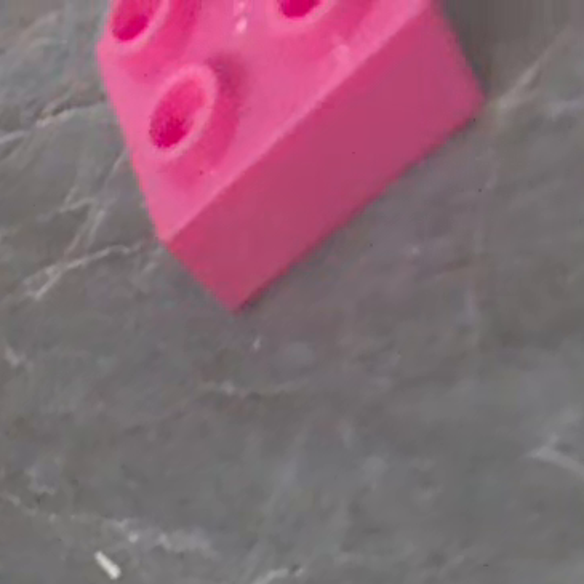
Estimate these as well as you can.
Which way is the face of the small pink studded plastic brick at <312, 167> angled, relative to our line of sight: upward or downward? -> downward
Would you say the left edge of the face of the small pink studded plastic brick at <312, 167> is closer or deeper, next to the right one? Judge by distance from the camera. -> closer
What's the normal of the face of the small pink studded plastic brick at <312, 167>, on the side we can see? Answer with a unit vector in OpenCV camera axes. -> x=0.37, y=0.74, z=-0.57
